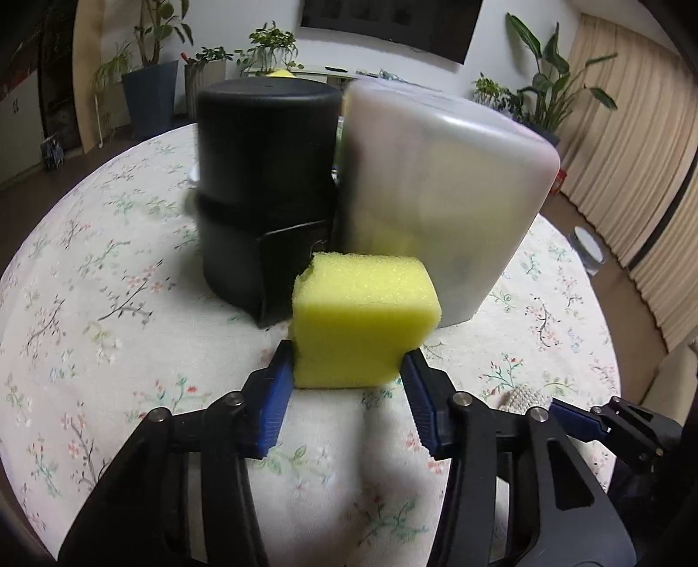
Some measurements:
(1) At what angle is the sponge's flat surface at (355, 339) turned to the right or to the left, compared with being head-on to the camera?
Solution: 7° to the right
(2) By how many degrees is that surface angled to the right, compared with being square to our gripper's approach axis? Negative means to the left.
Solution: 3
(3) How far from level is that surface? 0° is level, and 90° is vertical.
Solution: 79°
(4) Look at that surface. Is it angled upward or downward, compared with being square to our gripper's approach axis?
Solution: downward
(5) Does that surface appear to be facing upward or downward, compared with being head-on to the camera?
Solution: downward
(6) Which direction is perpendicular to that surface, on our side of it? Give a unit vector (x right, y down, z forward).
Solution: [0.06, 0.65, -0.76]
